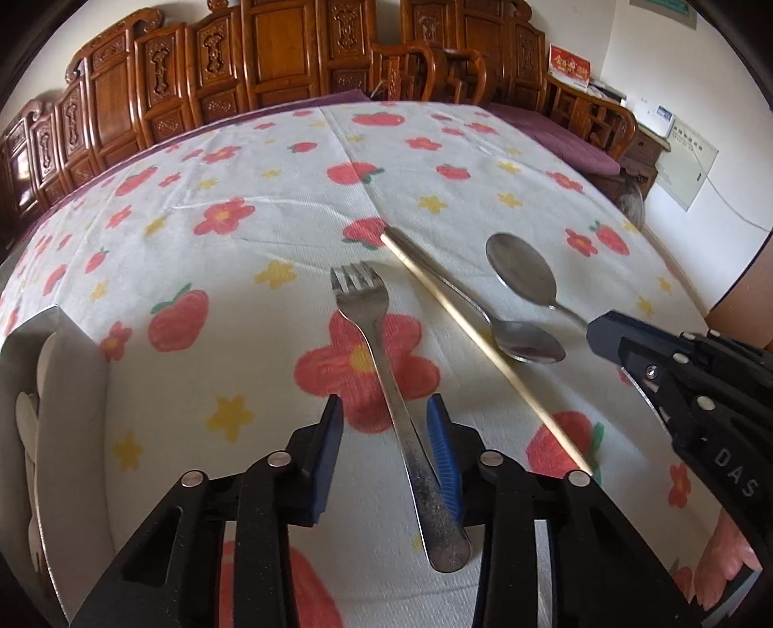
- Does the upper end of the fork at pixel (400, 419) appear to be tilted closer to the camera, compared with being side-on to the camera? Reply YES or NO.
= NO
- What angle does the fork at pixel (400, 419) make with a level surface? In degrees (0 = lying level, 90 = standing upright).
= 2°
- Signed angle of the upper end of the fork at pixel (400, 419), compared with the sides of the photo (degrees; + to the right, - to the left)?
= -18
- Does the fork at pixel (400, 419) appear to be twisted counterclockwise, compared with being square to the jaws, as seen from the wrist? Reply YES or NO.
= YES
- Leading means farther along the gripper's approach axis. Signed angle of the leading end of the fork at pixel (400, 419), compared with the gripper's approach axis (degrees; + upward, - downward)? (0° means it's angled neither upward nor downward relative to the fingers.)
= 45
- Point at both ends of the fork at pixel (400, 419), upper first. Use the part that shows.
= (350, 262) and (452, 572)
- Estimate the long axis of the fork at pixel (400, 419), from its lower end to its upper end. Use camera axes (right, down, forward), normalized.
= (-0.29, -0.81, 0.52)
